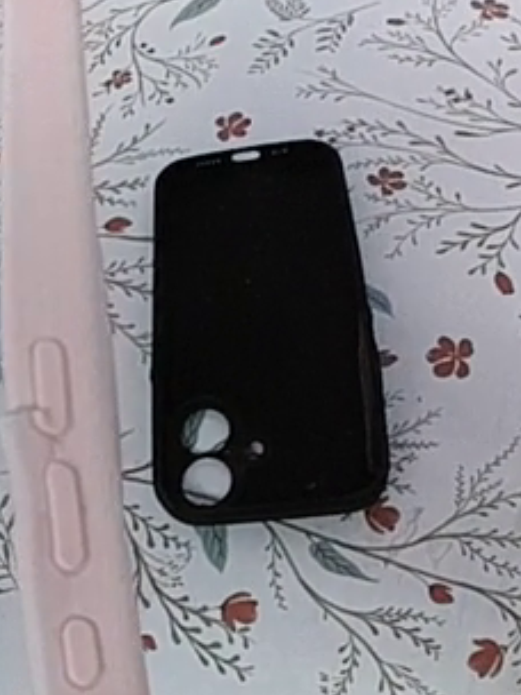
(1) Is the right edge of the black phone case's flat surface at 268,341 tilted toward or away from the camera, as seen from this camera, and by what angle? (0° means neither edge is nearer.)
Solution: toward by 10 degrees
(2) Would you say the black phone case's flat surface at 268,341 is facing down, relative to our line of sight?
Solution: nope
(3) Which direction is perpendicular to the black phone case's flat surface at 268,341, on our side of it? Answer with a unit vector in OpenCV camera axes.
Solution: (-0.17, -0.47, -0.87)
